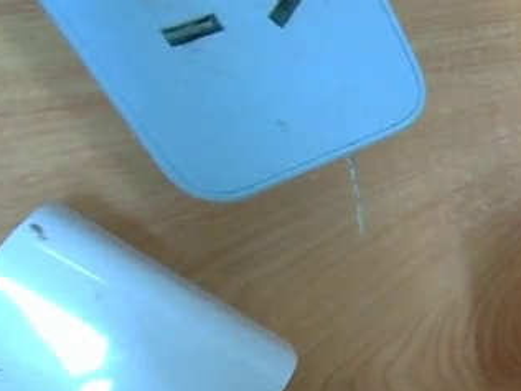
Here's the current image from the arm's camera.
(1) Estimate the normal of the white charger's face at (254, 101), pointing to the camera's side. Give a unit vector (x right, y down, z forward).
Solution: [0.05, 0.05, -1.00]
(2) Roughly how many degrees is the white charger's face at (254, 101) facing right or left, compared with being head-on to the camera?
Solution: 3 degrees right
